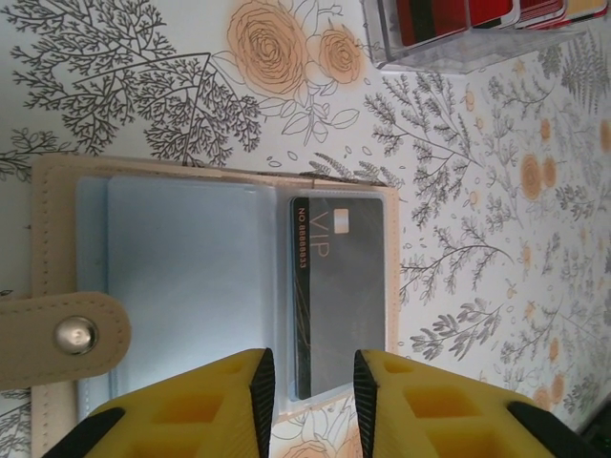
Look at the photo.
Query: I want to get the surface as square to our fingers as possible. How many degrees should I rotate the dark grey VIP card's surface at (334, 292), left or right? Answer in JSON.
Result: {"turn": "left", "degrees": 41}
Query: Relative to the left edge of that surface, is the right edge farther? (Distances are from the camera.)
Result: yes
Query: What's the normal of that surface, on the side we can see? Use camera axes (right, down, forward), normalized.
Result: (0.60, 0.00, -0.80)
